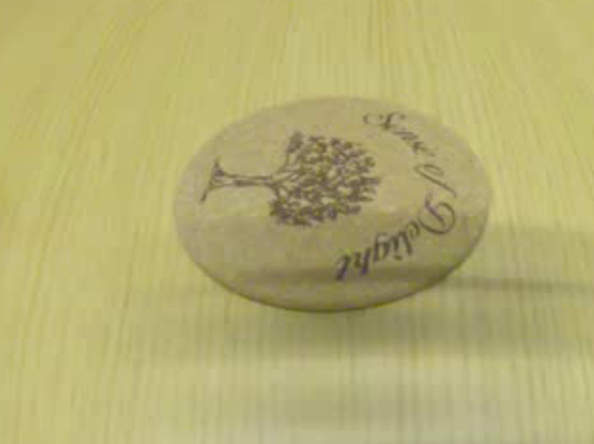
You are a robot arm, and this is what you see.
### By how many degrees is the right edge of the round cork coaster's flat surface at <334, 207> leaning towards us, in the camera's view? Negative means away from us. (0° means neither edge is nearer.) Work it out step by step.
Normal (right, down, forward): (-0.10, -0.60, -0.79)
Result: 3

